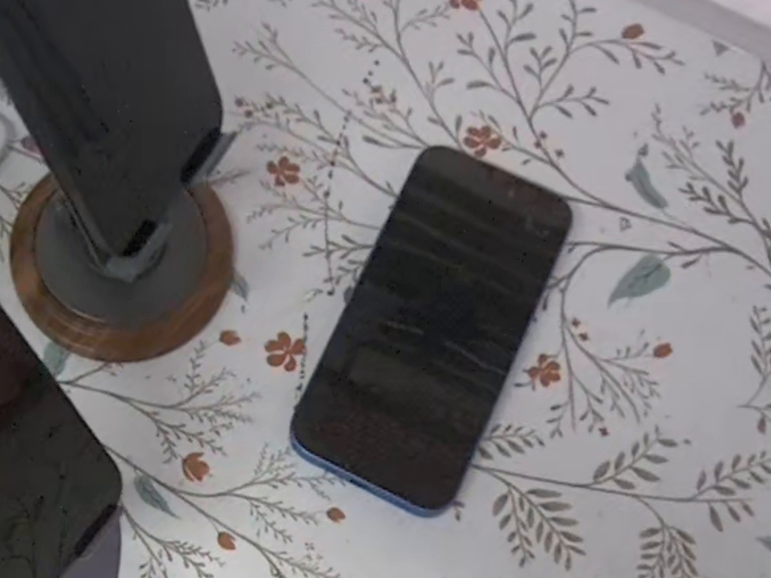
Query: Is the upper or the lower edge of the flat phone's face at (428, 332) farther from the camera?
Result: upper
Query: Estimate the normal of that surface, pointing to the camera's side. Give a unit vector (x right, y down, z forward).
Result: x=0.17, y=-0.50, z=-0.85
